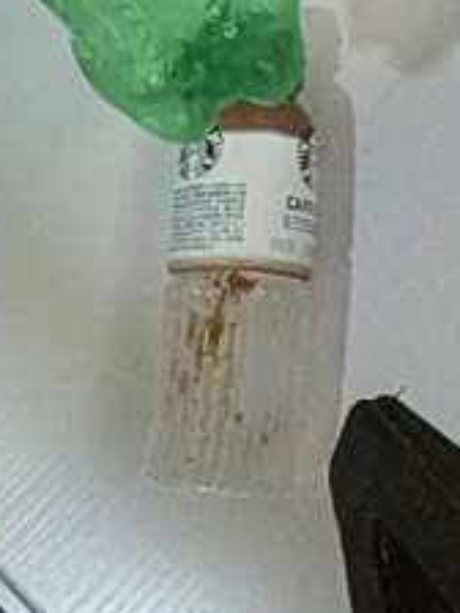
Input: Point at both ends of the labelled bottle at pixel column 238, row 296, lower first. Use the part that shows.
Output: column 217, row 491 and column 250, row 101
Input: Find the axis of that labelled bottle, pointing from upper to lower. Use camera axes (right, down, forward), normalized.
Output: (-0.07, 0.99, -0.09)
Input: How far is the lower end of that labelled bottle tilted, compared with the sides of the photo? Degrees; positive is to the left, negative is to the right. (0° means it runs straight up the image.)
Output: 5
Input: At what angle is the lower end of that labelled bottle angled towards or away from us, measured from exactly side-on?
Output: 6° towards
